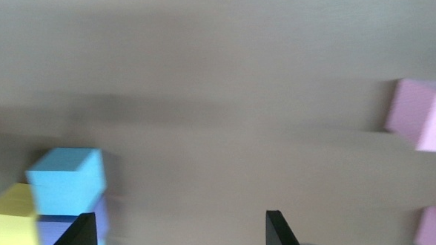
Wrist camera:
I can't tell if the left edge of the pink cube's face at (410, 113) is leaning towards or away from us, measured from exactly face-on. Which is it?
Away.
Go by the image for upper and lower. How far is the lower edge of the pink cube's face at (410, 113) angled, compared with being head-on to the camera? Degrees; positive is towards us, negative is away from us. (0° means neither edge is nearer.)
8
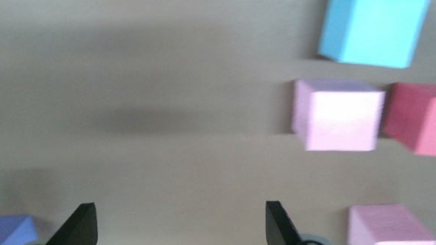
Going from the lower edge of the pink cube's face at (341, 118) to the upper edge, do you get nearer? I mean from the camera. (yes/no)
Yes.
